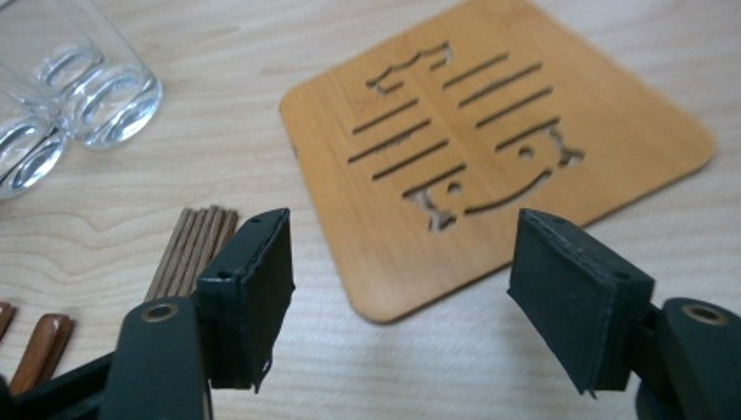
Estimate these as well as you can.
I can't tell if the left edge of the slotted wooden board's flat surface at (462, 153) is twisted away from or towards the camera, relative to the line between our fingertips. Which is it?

Away.

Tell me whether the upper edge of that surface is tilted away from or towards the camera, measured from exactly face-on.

Away.

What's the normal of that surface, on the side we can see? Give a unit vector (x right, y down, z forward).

x=-0.26, y=-0.50, z=-0.83

